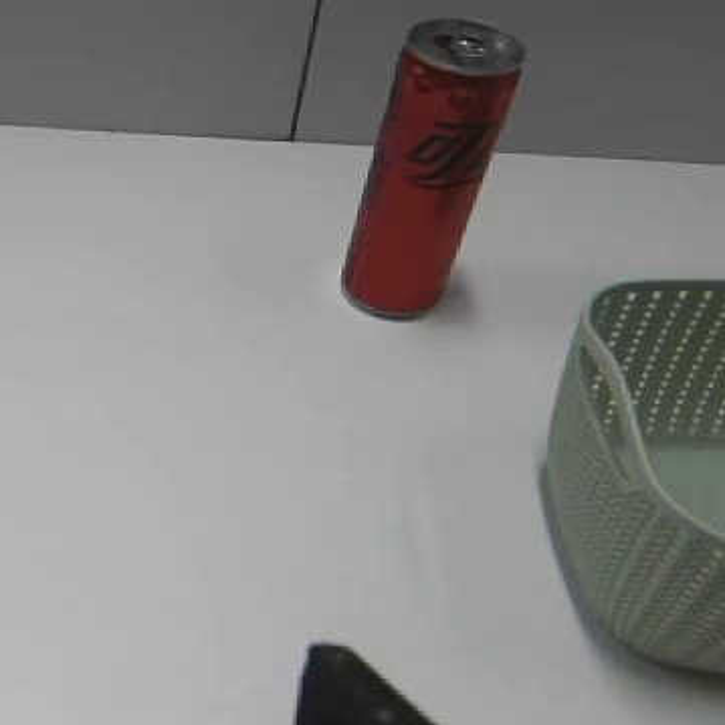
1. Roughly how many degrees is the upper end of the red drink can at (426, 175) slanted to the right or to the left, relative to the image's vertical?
To the right by 16 degrees
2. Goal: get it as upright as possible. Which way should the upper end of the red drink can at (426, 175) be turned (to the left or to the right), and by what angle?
Turn it to the right by 1 degree
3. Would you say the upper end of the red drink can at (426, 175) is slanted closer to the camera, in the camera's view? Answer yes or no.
Yes
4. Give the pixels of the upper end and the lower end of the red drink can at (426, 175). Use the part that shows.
(471, 21) and (384, 315)
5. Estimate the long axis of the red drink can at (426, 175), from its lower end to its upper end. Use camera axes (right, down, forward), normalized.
[0.20, -0.76, -0.62]
